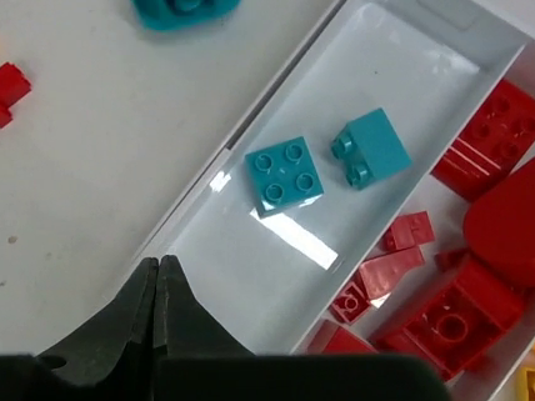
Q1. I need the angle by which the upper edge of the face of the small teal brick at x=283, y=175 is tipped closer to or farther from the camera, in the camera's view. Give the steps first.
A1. Normal (right, down, forward): [0.06, -0.14, -0.99]
Result: farther from the camera by 11 degrees

